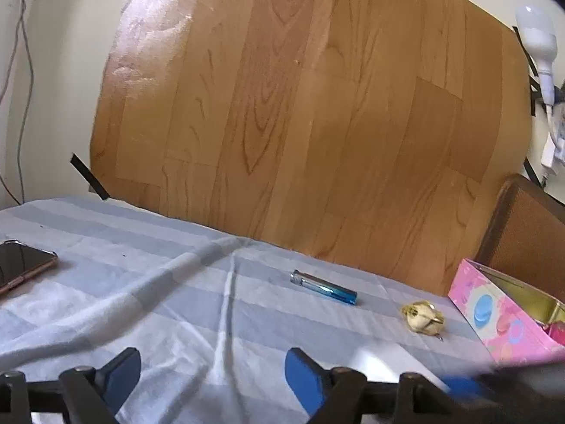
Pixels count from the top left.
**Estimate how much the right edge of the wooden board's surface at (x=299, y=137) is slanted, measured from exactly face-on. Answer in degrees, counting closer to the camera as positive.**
-3

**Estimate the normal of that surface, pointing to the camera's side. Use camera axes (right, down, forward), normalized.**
[-0.01, 0.23, -0.97]

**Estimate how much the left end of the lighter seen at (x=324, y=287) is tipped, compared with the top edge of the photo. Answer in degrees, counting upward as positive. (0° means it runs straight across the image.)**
21

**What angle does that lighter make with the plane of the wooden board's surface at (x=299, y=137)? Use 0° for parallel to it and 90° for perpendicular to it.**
22 degrees

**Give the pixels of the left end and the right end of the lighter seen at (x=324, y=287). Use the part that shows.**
(x=290, y=274) and (x=358, y=301)

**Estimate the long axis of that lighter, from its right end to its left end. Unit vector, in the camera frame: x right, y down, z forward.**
[-0.91, -0.27, 0.32]

